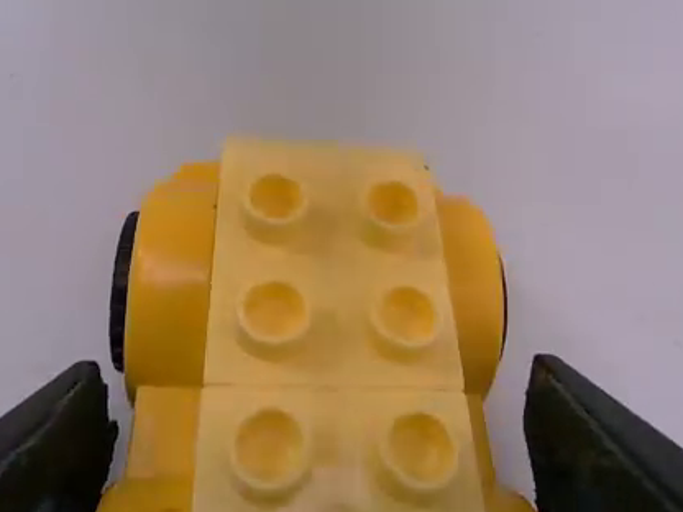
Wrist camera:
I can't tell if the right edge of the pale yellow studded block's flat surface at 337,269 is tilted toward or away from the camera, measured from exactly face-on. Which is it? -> away from the camera
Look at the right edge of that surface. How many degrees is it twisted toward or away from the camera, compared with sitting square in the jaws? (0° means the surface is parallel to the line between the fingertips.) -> 6 deg away from the camera
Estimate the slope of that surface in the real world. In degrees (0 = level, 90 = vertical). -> 1 deg
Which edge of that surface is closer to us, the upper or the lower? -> the lower edge
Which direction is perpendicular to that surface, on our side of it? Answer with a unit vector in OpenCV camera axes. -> x=0.13, y=-0.50, z=-0.86
